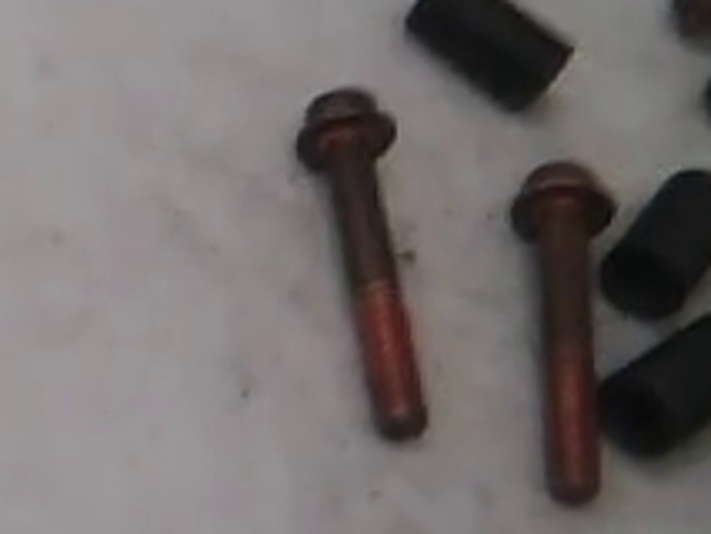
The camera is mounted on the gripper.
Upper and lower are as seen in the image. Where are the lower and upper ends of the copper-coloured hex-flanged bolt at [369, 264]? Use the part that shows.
[408, 439] and [332, 92]
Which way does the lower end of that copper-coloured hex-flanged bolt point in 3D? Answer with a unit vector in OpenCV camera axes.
[0.17, 0.84, -0.52]
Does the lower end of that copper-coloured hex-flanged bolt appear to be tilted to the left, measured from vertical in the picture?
no
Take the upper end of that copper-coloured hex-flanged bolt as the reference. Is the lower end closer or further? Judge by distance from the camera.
closer
